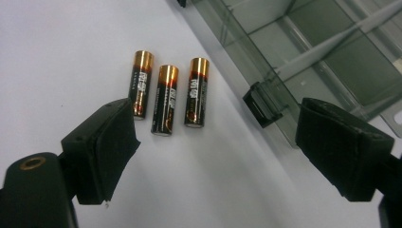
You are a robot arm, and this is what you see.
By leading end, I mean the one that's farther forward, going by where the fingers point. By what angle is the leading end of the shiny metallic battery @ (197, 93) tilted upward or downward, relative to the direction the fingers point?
62° up.
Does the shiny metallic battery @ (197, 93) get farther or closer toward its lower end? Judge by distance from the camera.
Closer.
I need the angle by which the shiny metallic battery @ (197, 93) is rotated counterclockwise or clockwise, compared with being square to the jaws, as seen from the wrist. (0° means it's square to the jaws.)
5° CW.
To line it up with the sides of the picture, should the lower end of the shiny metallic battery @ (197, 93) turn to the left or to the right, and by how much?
Turn it 5° right.
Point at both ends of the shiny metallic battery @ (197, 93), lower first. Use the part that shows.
(194, 127) and (200, 58)
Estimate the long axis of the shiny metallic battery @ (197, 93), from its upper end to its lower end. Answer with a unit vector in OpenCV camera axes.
(-0.08, 0.98, -0.17)
